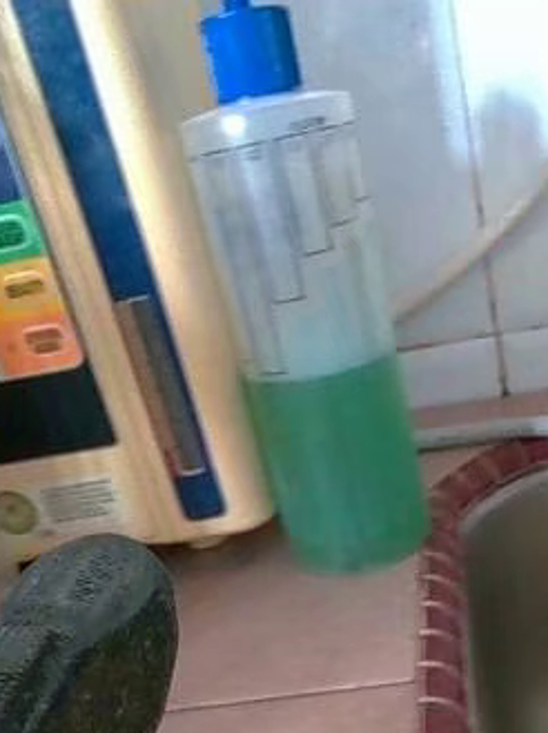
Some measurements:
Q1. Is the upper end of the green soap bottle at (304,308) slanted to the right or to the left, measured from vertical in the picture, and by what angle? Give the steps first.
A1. Ends: upper (234,2); lower (364,571)
Result: left by 13 degrees

